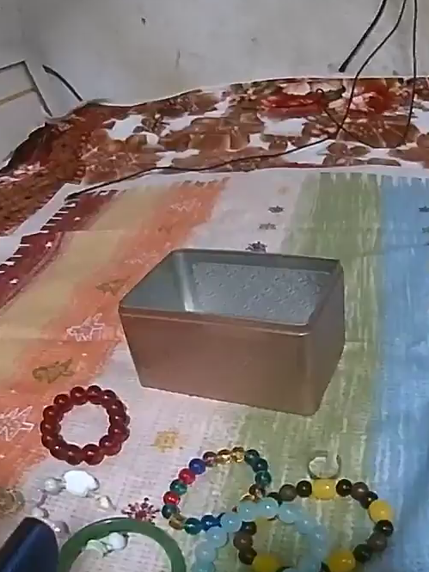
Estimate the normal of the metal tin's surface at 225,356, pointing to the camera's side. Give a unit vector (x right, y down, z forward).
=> (-0.42, 0.46, -0.78)
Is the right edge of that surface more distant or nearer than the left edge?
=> Nearer
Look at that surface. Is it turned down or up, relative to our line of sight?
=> Down
